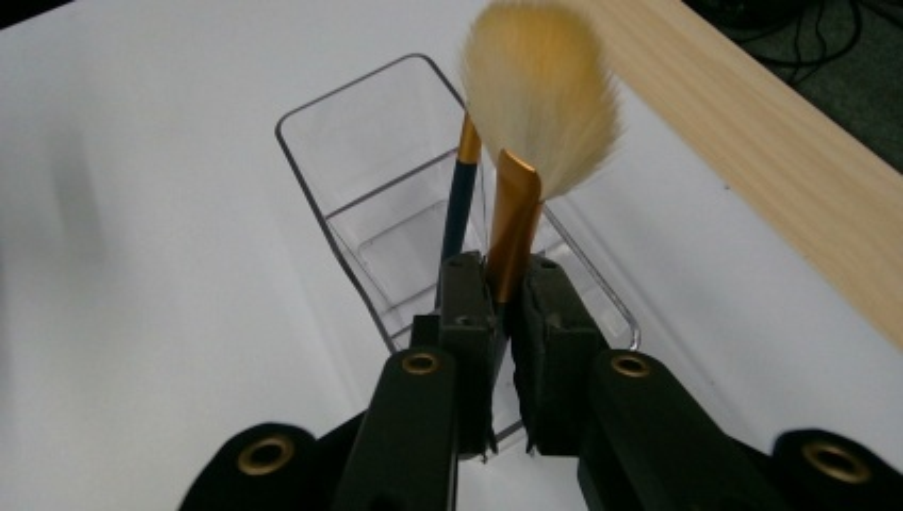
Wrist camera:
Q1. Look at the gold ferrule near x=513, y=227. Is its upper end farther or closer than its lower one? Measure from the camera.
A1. closer

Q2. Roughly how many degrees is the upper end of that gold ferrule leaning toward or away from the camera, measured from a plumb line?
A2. away from the camera by 28°

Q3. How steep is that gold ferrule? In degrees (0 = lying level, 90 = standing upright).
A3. 61°

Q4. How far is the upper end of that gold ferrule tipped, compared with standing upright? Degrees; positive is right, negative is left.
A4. 5

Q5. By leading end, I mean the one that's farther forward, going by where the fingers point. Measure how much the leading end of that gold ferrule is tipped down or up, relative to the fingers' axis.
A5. down by 70°

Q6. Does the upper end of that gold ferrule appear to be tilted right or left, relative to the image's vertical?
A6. right

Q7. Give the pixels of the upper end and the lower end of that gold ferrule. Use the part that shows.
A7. x=525, y=151 and x=502, y=301

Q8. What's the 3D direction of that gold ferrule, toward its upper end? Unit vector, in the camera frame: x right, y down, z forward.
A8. [0.04, -0.79, -0.62]

